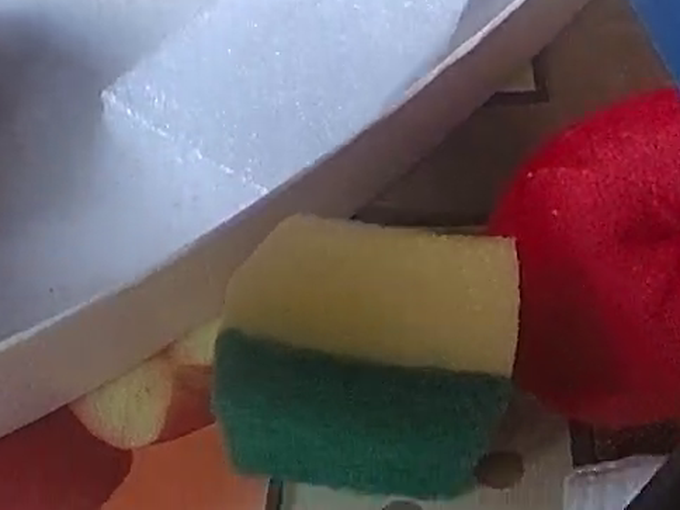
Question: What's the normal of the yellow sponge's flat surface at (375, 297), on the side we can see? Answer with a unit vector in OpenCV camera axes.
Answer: [0.02, -0.50, -0.87]

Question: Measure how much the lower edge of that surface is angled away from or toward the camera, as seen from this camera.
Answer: 27° toward the camera

